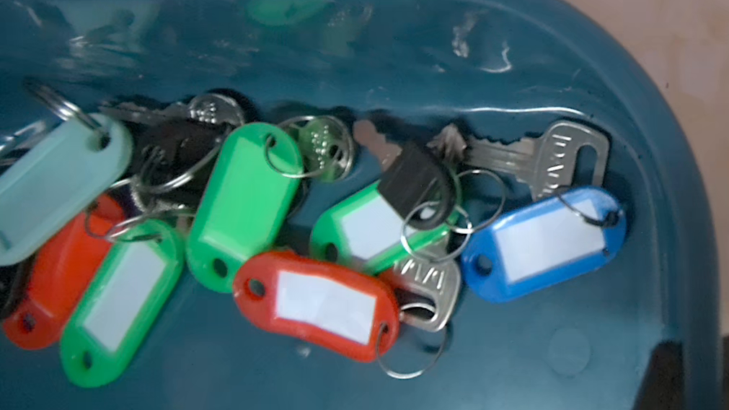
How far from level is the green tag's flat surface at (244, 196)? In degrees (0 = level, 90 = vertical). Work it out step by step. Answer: Normal (right, down, forward): [-0.54, 0.19, -0.82]
Up: [-0.60, 0.07, -0.80]
Result: 8 degrees.
